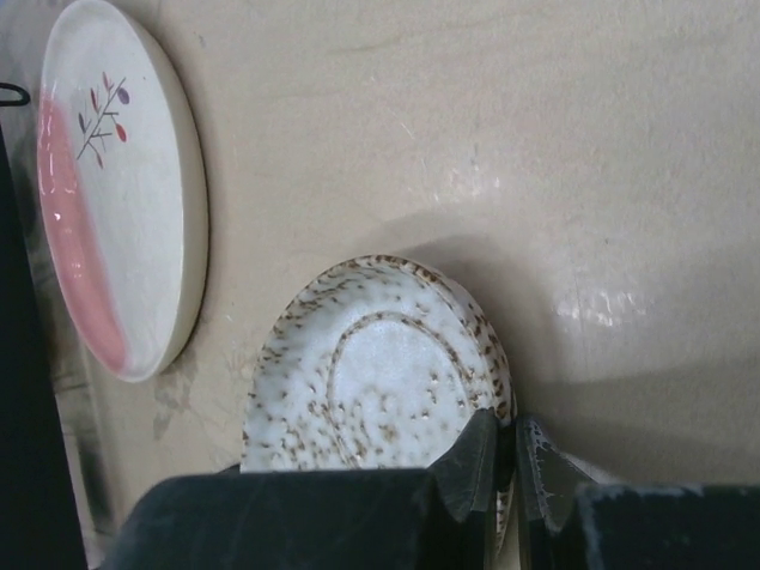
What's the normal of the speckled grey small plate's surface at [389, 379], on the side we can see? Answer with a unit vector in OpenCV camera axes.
x=-0.70, y=0.13, z=-0.70
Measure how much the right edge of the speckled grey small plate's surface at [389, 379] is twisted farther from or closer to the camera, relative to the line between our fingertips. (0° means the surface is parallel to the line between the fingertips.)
31 degrees closer
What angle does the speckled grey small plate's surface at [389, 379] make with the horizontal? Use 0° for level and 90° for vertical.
5 degrees
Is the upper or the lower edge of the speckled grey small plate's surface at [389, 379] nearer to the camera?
Upper
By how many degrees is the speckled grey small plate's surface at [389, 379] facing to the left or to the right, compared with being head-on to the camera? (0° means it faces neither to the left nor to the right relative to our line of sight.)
45 degrees left
